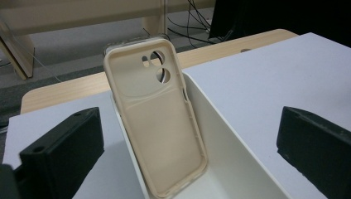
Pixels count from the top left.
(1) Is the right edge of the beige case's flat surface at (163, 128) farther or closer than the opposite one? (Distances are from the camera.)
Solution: farther
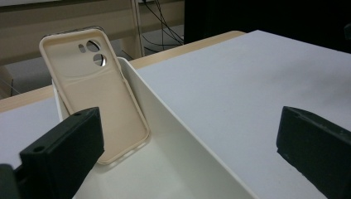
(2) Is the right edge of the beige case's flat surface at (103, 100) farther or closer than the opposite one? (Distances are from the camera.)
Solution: farther
